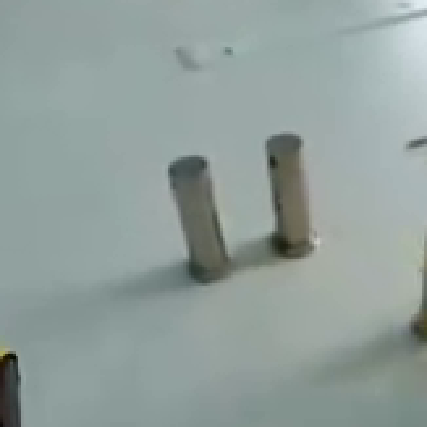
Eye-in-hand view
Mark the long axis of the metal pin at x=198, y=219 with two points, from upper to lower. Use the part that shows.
x=184, y=156 and x=213, y=280
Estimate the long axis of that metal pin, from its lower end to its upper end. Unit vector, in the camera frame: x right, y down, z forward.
(-0.16, -0.79, -0.59)
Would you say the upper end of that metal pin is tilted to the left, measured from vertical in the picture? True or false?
True
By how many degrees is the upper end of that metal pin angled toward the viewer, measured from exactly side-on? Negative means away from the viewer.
37
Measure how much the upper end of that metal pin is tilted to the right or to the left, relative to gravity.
Left by 1°
